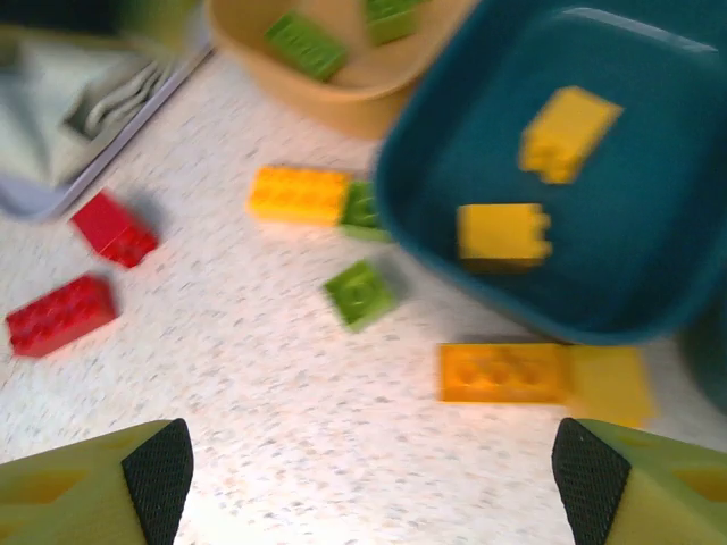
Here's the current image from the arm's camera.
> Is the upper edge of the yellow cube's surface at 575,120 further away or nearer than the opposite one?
further away
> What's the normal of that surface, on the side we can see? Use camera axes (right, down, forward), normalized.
(-0.19, -0.31, -0.93)
